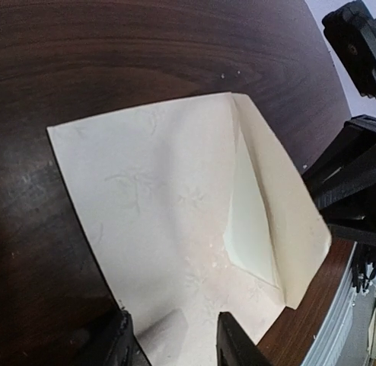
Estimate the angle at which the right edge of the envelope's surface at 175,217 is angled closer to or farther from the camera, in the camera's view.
farther from the camera by 37°
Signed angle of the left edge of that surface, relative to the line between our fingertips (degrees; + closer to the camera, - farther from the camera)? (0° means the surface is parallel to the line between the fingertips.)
37
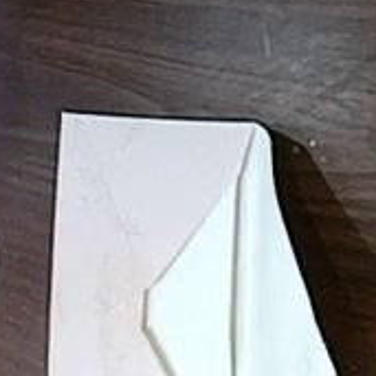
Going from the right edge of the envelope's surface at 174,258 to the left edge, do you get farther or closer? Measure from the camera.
farther
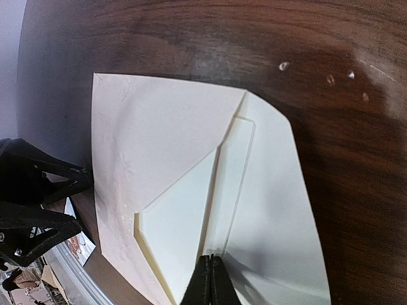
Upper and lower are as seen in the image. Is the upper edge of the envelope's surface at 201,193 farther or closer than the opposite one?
closer
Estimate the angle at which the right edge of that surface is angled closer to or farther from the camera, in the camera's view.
closer to the camera by 38°
